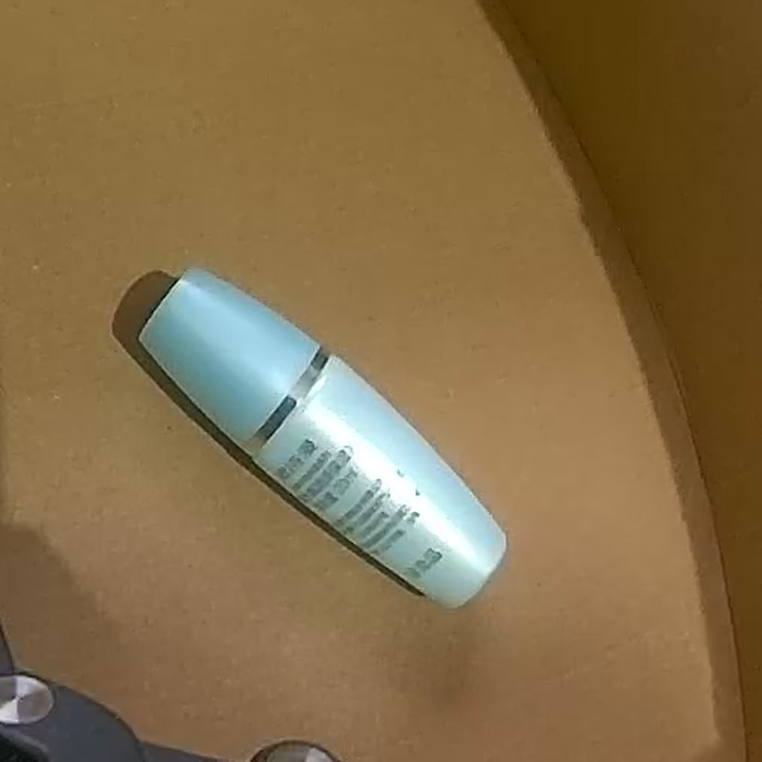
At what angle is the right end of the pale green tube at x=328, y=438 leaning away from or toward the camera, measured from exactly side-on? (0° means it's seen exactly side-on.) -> 4° away from the camera
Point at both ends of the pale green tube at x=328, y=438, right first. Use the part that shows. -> x=484, y=584 and x=163, y=298
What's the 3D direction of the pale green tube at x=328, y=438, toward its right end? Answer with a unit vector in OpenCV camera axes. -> [0.77, 0.63, 0.07]
